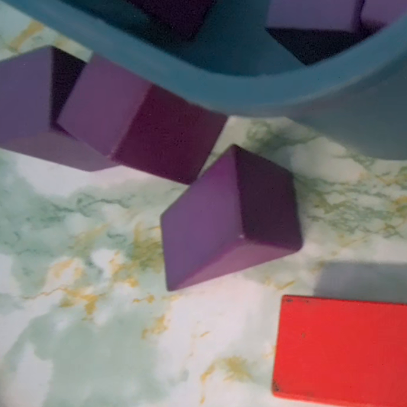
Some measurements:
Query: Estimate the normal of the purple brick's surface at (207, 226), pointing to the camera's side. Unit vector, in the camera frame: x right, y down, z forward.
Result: [-0.89, -0.10, -0.44]
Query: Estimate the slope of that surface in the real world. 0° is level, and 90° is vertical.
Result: 18 degrees.
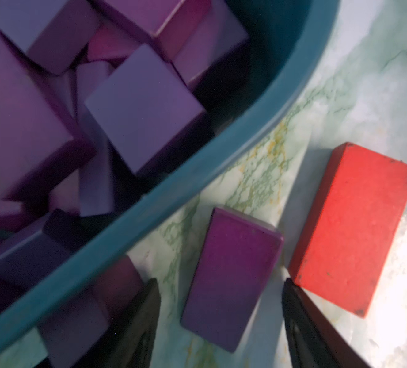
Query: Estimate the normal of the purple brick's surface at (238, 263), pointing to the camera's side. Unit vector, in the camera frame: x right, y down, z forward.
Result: [-0.22, 0.28, -0.93]
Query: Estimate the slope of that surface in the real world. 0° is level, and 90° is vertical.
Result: 19 degrees.
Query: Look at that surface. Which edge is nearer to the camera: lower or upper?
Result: Upper.
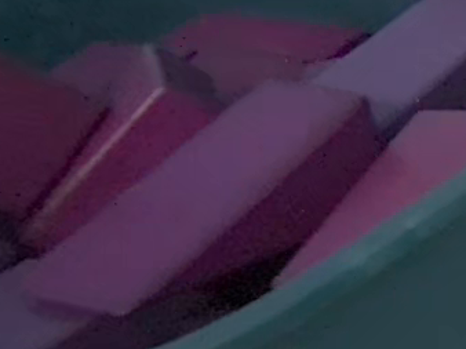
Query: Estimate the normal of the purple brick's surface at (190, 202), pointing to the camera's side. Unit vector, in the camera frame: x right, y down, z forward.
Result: [-0.47, -0.71, -0.53]
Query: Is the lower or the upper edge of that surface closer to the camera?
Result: Lower.
